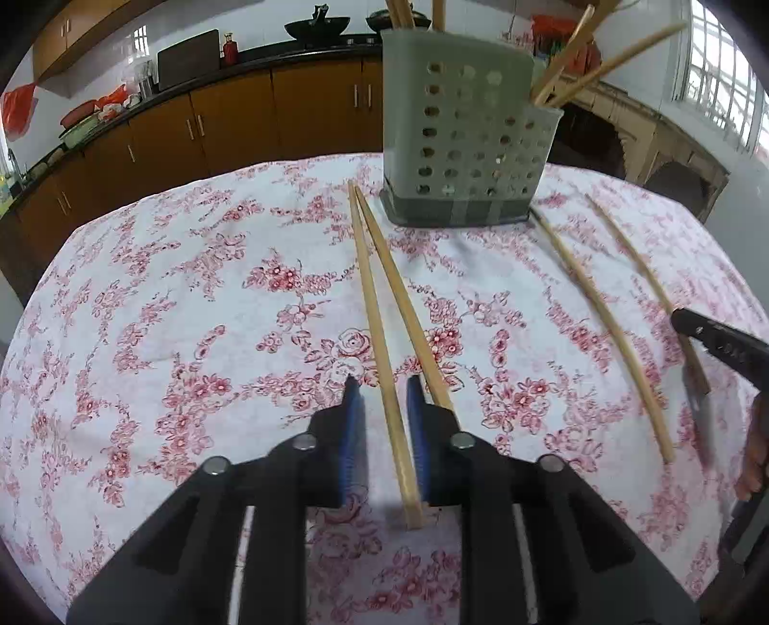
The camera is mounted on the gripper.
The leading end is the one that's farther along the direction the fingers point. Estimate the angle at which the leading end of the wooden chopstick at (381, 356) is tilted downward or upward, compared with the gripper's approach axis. 36° up
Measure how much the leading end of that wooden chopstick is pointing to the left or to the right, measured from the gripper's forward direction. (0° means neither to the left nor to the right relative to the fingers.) 12° left
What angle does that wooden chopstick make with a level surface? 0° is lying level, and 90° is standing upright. 0°
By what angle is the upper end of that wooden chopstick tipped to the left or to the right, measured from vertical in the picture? 11° left
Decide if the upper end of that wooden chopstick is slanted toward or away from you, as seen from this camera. away
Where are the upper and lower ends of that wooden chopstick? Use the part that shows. (349, 182) and (416, 528)
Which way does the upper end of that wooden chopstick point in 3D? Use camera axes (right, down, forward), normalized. [-0.17, -0.77, 0.61]
